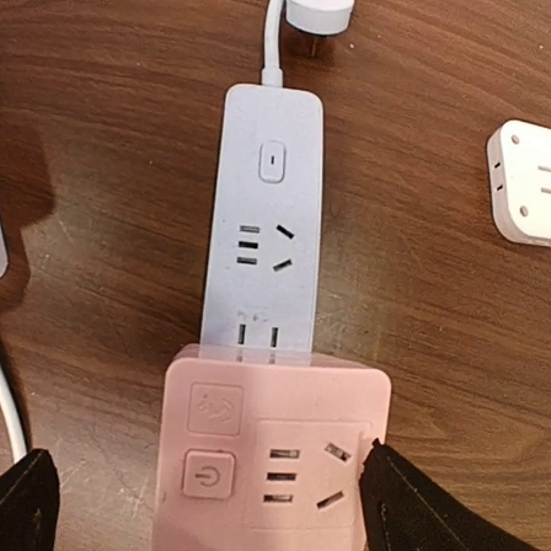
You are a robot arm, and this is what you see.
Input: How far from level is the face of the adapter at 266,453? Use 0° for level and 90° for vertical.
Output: 0 degrees
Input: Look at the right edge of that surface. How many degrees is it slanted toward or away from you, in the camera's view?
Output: 3 degrees away
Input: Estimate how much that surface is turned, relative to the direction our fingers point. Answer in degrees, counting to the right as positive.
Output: -6
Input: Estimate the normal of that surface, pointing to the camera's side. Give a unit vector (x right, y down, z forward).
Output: [0.07, -0.12, -0.99]
